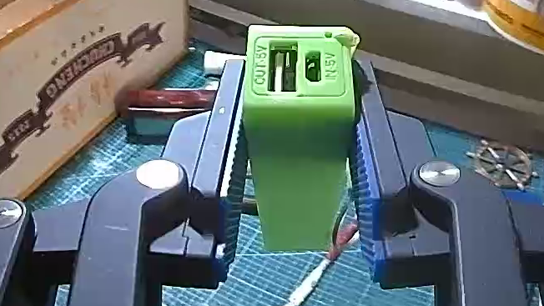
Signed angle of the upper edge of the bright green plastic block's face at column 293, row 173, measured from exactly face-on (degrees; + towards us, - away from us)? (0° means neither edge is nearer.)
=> 60
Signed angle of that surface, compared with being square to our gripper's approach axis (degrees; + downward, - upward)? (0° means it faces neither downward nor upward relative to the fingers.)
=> 20
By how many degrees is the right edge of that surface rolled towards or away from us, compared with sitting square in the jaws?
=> Away from us by 3°.
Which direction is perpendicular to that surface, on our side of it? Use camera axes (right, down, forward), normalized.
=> [0.02, 0.85, -0.53]
